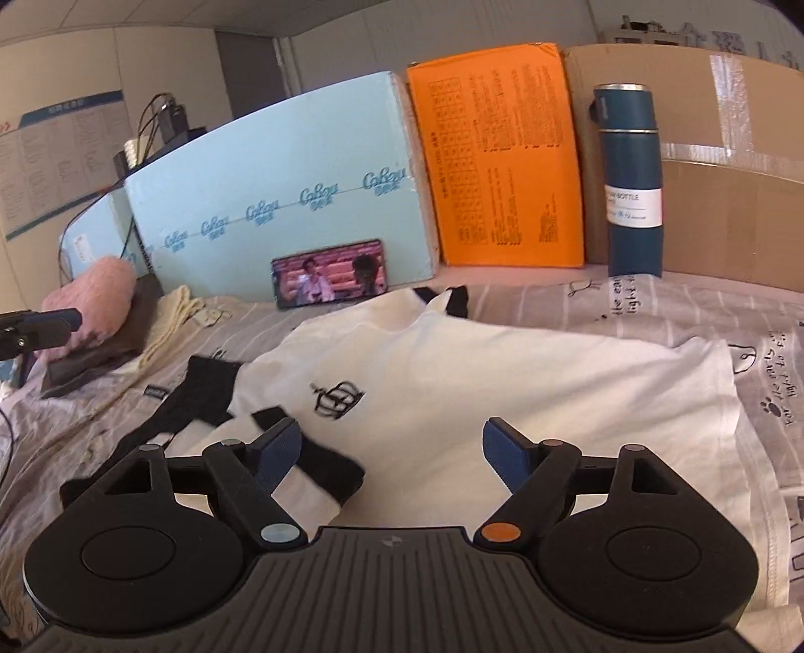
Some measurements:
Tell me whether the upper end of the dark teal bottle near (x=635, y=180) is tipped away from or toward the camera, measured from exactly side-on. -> Toward the camera
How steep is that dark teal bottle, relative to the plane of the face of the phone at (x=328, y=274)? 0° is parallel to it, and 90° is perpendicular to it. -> 24 deg
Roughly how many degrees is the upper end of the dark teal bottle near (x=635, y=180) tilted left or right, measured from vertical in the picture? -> Left by 3 deg
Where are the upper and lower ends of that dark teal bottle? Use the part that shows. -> (x=623, y=84) and (x=635, y=278)
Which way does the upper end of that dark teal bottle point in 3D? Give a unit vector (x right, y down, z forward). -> (-0.20, -0.86, -0.46)
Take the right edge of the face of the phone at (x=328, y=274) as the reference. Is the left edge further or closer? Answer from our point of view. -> Further
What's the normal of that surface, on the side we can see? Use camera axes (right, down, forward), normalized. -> (-0.20, 0.10, -0.97)
